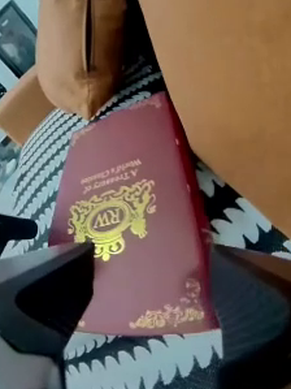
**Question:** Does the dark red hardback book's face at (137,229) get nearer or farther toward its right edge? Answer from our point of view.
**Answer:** Nearer.

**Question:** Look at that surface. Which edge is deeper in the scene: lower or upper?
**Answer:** The upper edge.

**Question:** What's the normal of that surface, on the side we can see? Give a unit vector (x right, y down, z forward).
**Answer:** x=-0.42, y=-0.43, z=-0.80

